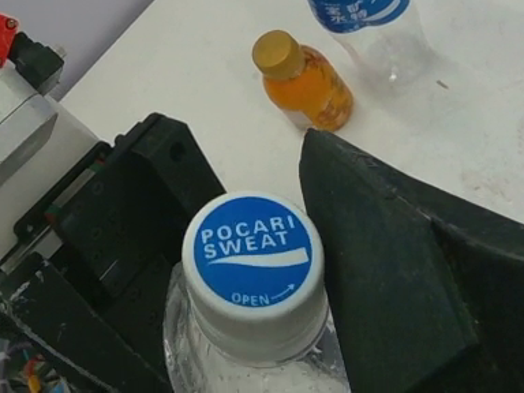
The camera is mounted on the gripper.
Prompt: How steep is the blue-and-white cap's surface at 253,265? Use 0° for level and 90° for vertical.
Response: 24 deg.

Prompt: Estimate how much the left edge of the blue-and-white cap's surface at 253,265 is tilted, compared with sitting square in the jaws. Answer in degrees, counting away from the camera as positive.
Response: 11

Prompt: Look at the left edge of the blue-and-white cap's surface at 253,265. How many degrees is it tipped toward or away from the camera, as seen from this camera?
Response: Away by 3 deg.

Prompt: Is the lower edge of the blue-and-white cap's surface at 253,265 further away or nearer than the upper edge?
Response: Nearer.

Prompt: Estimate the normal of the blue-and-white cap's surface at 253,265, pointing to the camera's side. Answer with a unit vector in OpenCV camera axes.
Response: x=-0.03, y=-0.47, z=-0.88

